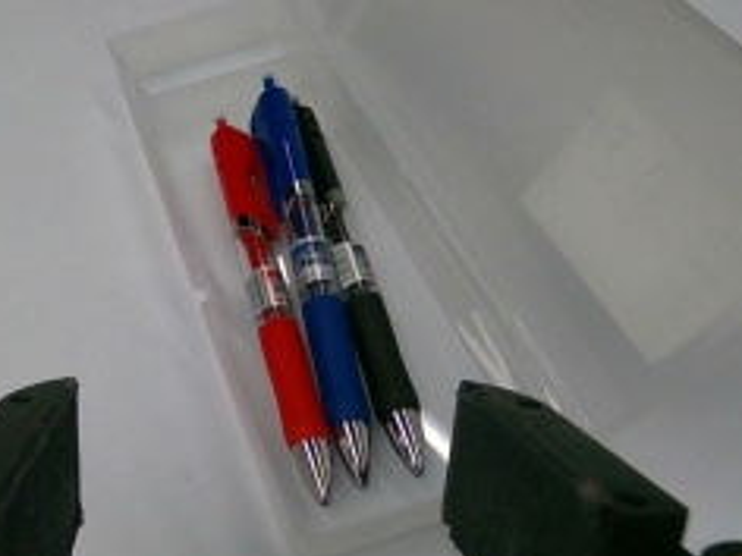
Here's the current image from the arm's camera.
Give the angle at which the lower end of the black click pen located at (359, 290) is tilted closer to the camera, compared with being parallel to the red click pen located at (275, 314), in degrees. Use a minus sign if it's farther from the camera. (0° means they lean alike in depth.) 1
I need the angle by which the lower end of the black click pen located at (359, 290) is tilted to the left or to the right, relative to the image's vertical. right by 18 deg
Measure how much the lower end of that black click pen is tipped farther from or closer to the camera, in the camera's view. closer by 39 deg
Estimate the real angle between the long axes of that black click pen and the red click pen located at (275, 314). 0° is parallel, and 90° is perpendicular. 1 deg
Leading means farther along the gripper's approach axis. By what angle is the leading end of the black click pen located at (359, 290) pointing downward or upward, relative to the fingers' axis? up by 40 deg
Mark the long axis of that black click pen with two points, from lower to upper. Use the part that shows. (418, 473) and (298, 104)
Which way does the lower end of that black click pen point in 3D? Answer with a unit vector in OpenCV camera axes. [0.26, 0.76, -0.60]
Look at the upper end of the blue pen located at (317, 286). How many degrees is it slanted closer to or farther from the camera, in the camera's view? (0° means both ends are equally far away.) farther by 37 deg
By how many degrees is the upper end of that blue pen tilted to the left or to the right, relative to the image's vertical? left by 14 deg
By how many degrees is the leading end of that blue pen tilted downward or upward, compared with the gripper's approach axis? up by 44 deg
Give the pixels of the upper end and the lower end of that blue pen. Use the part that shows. (264, 78) and (366, 484)
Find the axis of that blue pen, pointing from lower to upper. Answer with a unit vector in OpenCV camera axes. [-0.25, -0.80, 0.54]
